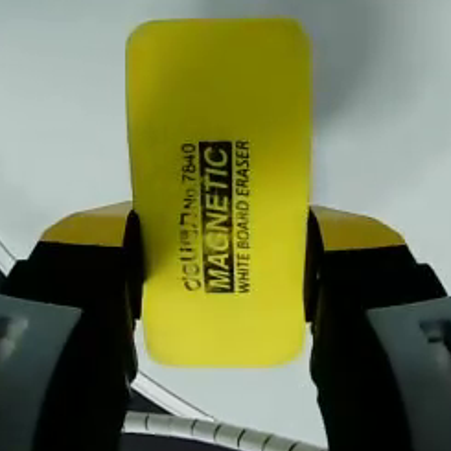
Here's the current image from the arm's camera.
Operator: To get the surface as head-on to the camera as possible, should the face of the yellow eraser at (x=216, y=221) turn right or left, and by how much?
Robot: turn it right by 1°
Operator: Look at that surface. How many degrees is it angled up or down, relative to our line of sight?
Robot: down by 21°
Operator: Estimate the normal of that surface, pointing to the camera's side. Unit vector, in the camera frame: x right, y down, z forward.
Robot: (0.00, 0.37, -0.93)
